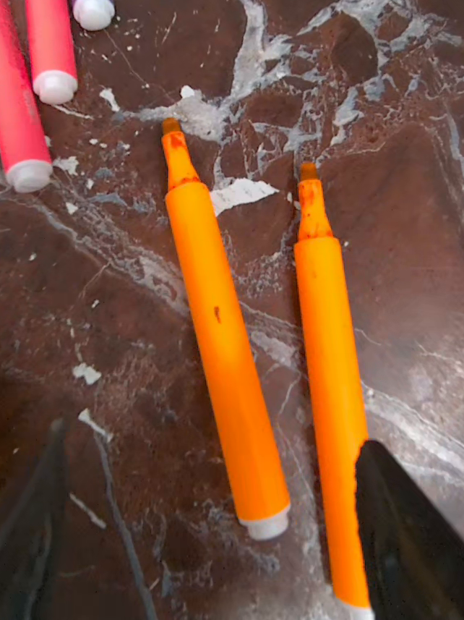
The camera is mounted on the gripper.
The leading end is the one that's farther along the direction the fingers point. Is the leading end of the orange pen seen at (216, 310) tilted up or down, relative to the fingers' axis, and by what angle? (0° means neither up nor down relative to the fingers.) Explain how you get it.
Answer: Ends: upper (169, 118); lower (272, 537)
Axis, lower to upper (right, down, forward): [-0.26, -0.96, 0.06]
Fingers: [-0.05, -0.63, 0.77]
Result: Up by 46°.
